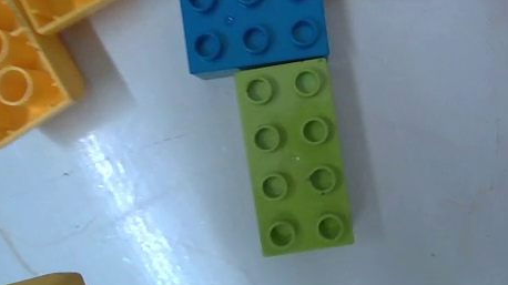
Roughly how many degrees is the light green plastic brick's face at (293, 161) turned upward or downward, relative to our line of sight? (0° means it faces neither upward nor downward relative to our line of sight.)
down by 3°
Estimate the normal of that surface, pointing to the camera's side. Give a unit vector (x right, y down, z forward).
(-0.09, 0.00, -1.00)
